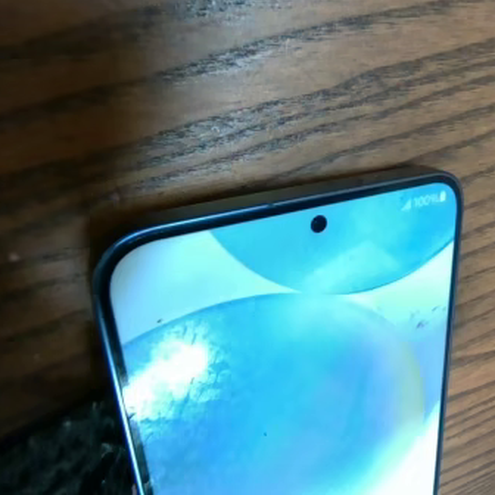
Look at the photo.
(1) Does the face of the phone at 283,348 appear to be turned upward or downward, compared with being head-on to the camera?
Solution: Down.
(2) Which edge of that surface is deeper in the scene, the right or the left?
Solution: Right.
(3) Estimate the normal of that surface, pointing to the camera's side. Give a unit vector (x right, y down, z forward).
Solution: [0.24, 0.33, -0.91]
